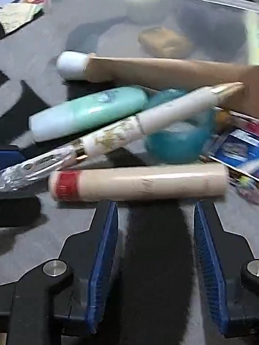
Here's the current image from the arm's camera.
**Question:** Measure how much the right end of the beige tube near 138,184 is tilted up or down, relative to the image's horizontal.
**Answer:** Up by 3 degrees.

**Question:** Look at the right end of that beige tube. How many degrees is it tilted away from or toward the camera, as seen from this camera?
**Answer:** Toward by 5 degrees.

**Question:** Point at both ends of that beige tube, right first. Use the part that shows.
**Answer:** 228,178 and 48,187

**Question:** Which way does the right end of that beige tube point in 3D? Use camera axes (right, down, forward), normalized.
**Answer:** x=0.99, y=-0.05, z=-0.10

